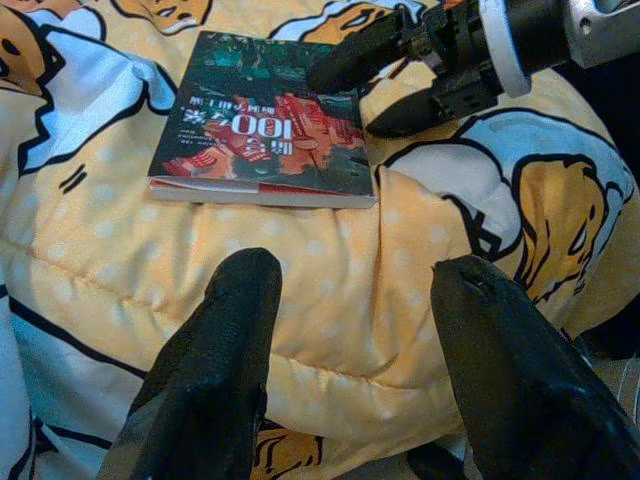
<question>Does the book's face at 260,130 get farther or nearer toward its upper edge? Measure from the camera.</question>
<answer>farther</answer>
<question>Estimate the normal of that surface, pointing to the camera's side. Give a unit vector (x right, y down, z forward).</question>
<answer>x=0.16, y=-0.63, z=-0.76</answer>
